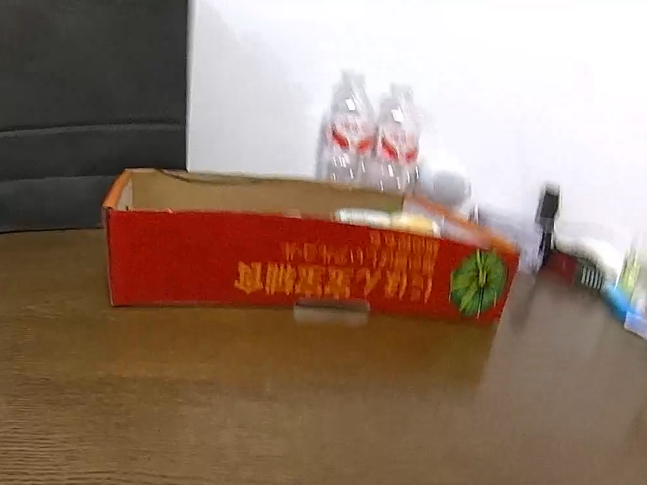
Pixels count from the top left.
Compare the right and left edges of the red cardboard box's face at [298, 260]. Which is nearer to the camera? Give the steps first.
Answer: Normal (right, down, forward): (0.28, 0.32, -0.91)
Result: the left edge
